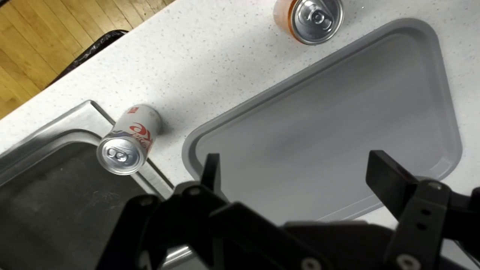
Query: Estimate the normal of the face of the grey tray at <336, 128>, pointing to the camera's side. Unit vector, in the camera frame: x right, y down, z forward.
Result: x=0.05, y=0.44, z=-0.90
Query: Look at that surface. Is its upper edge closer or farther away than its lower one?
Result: Closer.
